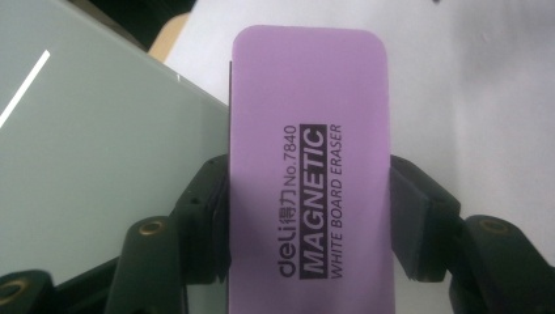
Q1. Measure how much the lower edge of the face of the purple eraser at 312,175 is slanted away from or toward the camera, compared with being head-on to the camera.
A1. 5° toward the camera

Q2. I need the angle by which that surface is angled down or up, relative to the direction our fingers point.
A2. 26° up

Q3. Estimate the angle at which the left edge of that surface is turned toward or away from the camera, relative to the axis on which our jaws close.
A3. 4° toward the camera

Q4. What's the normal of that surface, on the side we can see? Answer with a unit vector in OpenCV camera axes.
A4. x=0.06, y=-0.15, z=-0.99

